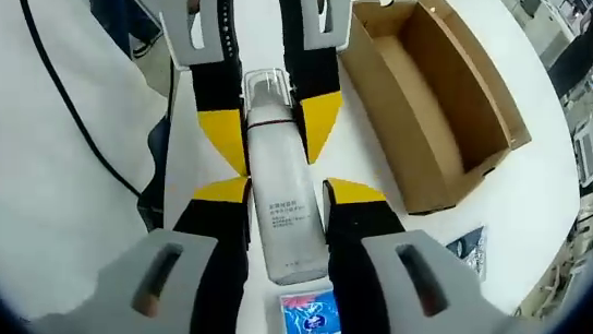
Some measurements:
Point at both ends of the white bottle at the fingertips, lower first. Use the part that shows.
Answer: (x=300, y=282) and (x=262, y=70)
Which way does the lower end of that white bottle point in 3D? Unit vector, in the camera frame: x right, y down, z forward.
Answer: x=0.20, y=0.92, z=-0.34
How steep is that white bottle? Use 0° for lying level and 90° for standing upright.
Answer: 10 degrees
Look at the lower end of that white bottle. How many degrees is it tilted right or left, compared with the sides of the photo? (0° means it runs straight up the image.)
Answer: Right by 10 degrees
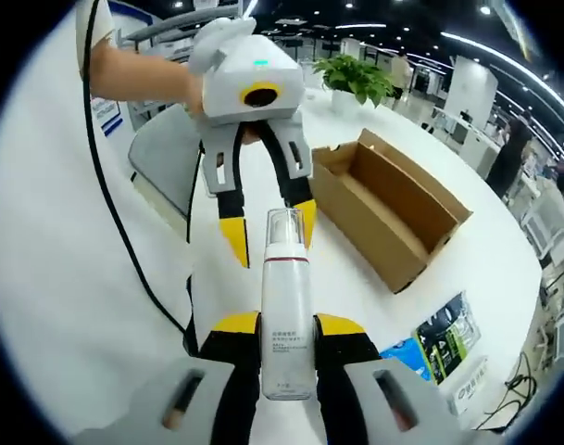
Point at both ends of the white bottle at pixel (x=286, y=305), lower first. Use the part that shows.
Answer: (x=287, y=400) and (x=285, y=208)
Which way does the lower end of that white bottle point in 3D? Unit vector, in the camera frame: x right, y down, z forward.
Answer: x=0.00, y=0.81, z=-0.59
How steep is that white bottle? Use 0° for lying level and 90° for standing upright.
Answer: 5 degrees
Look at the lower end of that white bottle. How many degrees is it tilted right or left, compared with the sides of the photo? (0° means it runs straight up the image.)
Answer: Right by 1 degree
